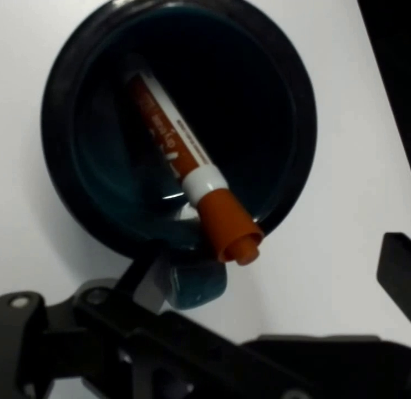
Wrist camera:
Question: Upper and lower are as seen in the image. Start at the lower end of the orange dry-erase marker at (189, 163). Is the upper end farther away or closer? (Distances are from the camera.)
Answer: Farther away.

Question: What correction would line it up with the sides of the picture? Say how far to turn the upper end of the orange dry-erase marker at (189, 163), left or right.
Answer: Turn it right by 31 degrees.

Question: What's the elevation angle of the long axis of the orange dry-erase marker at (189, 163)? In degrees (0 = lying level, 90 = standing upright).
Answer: 48 degrees.

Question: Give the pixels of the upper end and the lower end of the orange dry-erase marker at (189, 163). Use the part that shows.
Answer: (126, 58) and (250, 262)

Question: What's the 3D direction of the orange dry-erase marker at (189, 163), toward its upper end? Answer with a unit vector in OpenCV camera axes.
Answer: (-0.43, -0.73, 0.52)

